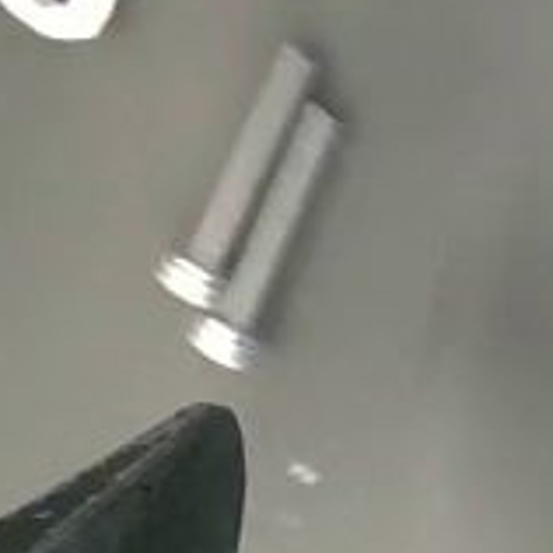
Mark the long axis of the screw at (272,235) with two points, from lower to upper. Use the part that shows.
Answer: (217,363) and (326,110)
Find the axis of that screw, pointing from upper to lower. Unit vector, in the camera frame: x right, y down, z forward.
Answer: (-0.37, 0.87, 0.33)
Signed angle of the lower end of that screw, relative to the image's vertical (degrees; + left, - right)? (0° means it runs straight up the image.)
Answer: 23
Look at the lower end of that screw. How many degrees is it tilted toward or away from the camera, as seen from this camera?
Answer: away from the camera by 18°
